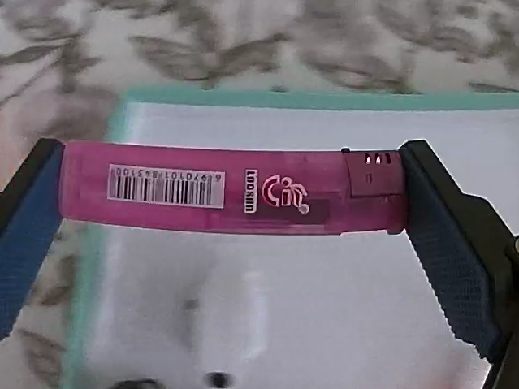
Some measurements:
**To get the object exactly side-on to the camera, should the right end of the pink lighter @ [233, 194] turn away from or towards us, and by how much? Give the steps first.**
Ends: right [406, 190]; left [59, 182]
Axis, left to right (right, down, forward): x=0.99, y=0.01, z=0.13
Result: turn it 5 degrees towards us

